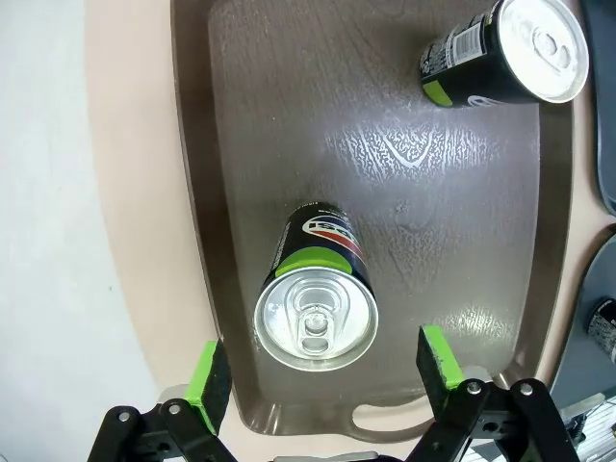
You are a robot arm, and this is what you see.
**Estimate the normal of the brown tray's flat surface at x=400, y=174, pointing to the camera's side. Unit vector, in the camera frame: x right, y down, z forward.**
[0.00, 0.29, -0.96]

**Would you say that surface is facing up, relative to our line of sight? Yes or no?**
no

